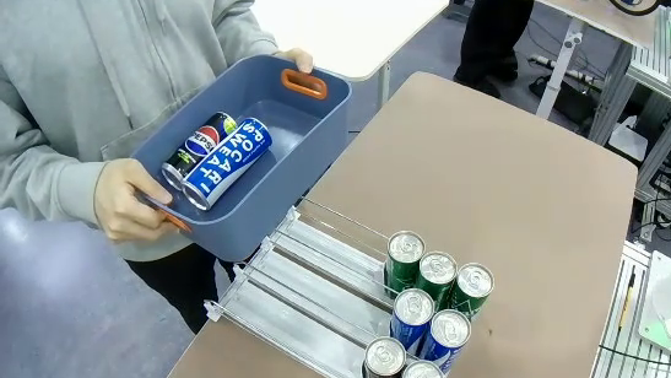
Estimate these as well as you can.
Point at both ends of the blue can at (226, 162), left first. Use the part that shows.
(189, 200) and (265, 126)
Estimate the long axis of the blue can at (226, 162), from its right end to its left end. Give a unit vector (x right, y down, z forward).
(-0.59, 0.66, -0.47)
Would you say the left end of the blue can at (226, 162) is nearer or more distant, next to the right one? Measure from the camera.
nearer
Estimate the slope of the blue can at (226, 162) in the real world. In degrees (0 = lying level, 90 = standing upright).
2°
